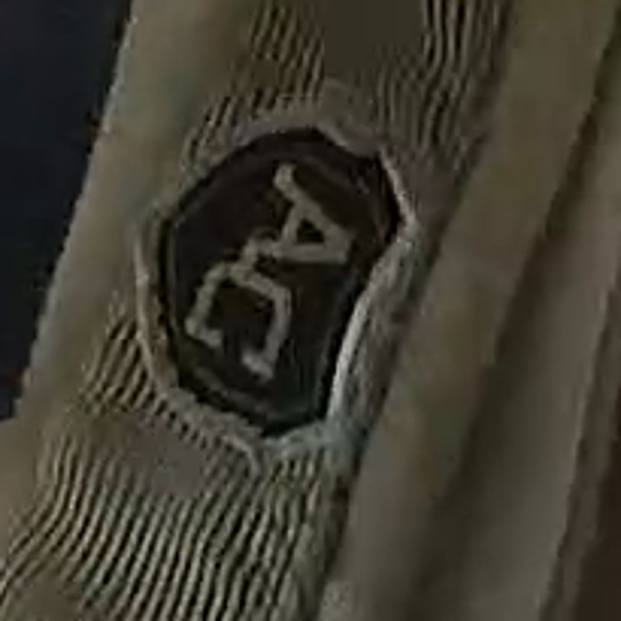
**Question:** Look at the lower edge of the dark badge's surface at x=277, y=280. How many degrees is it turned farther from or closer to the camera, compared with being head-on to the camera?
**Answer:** Closer by 4°.

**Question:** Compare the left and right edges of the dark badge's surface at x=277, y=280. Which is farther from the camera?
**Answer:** Left.

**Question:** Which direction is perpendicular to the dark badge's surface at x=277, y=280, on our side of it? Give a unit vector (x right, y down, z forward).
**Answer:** (-0.42, -0.04, -0.91)

